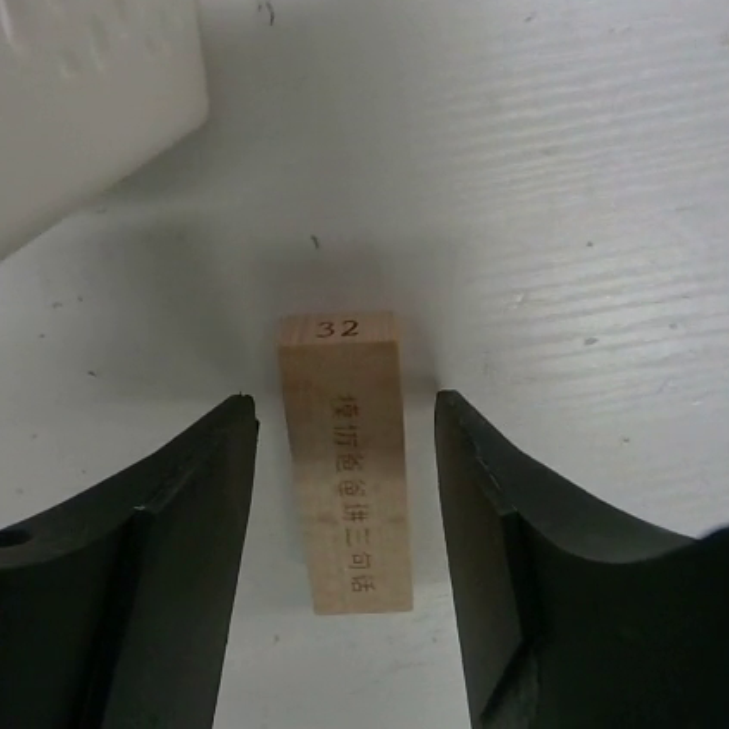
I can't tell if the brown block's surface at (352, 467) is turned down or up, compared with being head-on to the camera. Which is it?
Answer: Down.
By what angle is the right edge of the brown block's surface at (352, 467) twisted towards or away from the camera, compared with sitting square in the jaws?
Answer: Towards the camera by 1 degree.
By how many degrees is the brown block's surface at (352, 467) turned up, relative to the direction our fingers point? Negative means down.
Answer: 21
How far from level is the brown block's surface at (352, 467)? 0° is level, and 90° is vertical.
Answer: 5 degrees.
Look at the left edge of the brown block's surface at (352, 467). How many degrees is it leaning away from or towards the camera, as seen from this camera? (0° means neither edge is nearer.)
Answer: Away from the camera by 2 degrees.
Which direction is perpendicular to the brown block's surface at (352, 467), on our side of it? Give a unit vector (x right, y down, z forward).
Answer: (-0.02, 0.55, -0.84)
